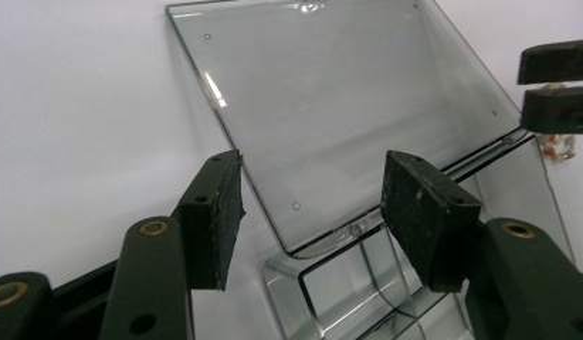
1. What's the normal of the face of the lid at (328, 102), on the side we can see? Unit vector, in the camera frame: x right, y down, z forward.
x=0.45, y=-0.11, z=-0.89
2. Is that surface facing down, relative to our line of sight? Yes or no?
No
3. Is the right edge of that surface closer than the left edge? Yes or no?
No
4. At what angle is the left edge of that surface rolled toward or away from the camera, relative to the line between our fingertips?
25° toward
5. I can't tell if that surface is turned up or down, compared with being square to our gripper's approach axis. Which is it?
Up
